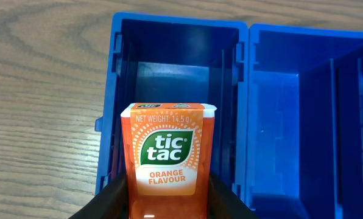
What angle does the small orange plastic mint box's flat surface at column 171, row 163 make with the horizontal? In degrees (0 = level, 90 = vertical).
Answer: 15 degrees
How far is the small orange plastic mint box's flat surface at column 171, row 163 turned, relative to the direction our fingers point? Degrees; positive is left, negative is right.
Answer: -4
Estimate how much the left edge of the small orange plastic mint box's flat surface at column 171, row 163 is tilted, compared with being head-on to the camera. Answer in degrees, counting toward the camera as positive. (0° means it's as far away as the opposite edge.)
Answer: 2
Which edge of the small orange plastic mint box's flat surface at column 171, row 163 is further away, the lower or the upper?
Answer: The lower edge
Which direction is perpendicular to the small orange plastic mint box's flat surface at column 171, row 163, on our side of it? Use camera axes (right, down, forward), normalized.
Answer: x=0.08, y=0.14, z=-0.99
